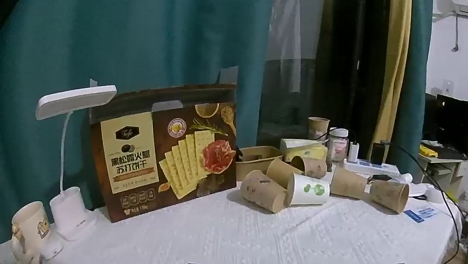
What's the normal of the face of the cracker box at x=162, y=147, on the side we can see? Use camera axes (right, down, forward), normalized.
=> (0.46, 0.17, -0.87)
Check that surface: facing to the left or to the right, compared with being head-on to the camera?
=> Right
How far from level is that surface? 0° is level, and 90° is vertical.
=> 89 degrees
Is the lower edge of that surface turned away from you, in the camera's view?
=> Yes
